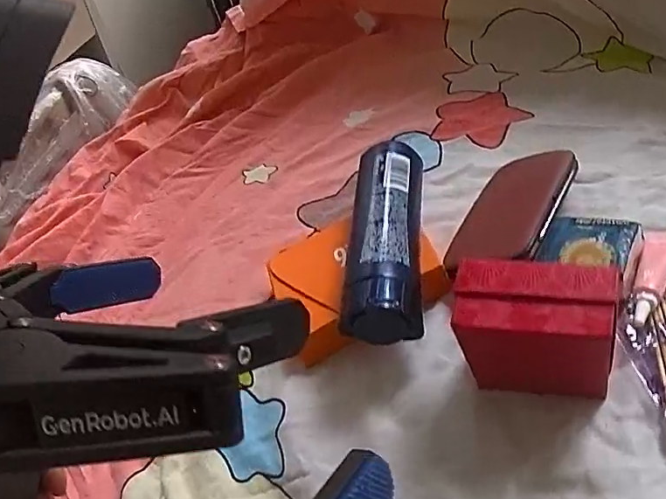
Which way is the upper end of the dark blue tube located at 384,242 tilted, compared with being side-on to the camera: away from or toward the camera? Away.
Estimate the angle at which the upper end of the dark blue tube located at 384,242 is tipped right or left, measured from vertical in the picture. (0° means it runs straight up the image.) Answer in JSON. {"direction": "right", "degrees": 4}
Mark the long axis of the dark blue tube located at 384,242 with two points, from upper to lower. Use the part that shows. 393,141 and 380,344
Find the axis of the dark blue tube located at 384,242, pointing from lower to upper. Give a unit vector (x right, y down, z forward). [0.10, -0.74, 0.66]
